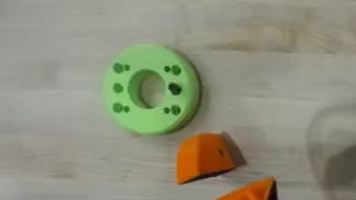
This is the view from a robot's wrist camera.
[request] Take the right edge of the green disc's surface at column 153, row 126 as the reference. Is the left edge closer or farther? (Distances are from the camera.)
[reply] Farther.
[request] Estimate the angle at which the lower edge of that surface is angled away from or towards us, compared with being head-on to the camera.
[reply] Towards us by 2°.
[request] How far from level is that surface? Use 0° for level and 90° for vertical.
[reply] 1°.
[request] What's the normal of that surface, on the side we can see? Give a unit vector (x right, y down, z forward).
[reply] [-0.43, -0.09, -0.90]
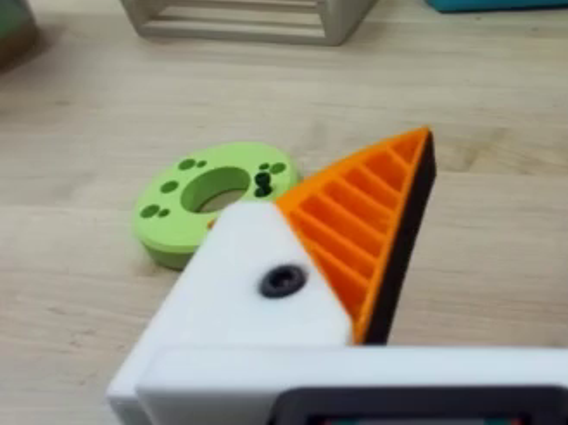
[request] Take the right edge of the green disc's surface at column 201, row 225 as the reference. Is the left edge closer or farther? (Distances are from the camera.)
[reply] Farther.
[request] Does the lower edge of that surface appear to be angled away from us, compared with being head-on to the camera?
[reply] No.
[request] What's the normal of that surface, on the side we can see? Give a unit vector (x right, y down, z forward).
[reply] [-0.28, -0.68, -0.68]
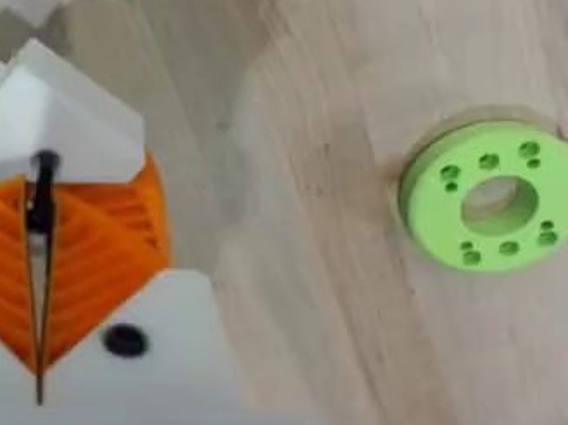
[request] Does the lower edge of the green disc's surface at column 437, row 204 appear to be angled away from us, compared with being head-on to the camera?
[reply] Yes.
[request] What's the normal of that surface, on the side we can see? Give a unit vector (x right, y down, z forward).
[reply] [0.19, 0.44, -0.88]
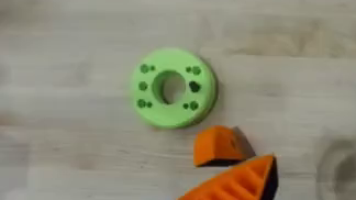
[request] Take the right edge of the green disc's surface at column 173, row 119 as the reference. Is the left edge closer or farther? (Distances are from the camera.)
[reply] Farther.
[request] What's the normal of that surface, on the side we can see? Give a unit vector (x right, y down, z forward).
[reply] [-0.43, -0.16, -0.89]
